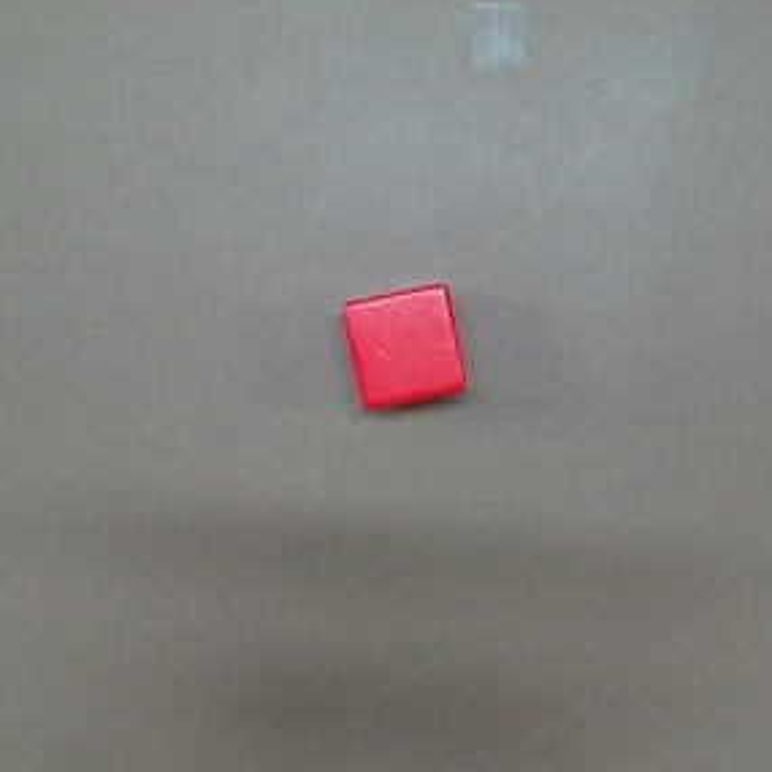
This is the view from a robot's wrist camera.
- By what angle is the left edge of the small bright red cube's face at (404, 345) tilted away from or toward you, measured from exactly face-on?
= 2° away
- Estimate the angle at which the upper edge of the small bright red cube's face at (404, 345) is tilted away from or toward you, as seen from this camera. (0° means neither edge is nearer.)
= 2° toward
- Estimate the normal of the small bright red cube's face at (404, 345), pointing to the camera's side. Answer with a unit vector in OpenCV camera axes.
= (-0.06, 0.07, -1.00)
